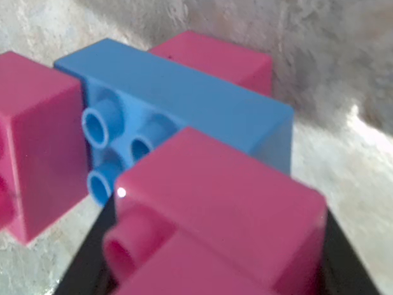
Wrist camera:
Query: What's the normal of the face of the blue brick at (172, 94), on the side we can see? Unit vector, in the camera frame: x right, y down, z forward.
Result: x=-0.03, y=-0.75, z=-0.67
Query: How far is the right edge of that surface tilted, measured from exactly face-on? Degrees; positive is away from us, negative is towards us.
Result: -5
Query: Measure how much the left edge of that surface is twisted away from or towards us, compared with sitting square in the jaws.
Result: 0 degrees
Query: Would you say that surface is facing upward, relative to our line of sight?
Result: yes
